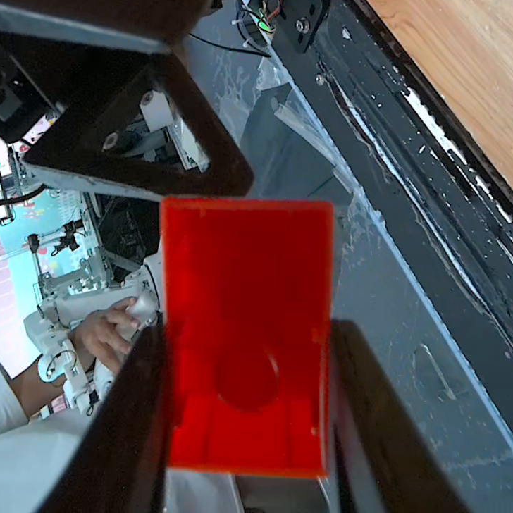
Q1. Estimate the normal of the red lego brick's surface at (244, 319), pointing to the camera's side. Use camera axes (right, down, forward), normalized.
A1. [0.00, 0.37, -0.93]

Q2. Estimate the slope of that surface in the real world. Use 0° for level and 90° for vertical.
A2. 62°

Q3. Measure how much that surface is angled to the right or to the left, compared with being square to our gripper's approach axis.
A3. 0°

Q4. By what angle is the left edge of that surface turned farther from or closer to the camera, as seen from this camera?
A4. 1° farther

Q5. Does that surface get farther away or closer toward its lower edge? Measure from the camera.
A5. farther away

